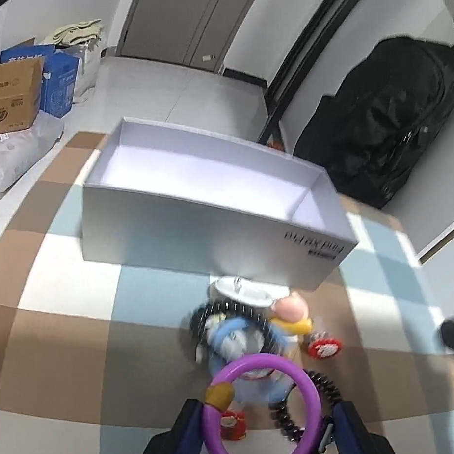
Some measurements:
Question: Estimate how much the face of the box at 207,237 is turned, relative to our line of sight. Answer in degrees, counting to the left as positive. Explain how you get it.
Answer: Normal (right, down, forward): x=0.06, y=0.66, z=-0.75
Result: -2

